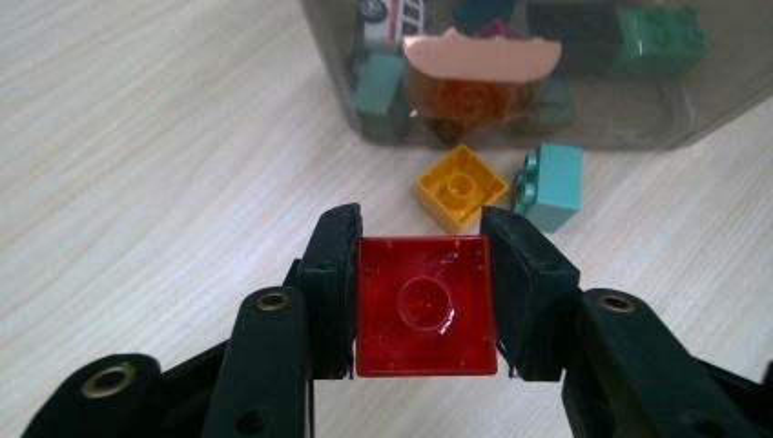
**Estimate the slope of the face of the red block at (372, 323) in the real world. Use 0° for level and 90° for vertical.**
5 deg

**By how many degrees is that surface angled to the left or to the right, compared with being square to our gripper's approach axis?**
1 deg right

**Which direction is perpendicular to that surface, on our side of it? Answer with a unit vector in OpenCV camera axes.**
(0.01, -0.30, -0.95)

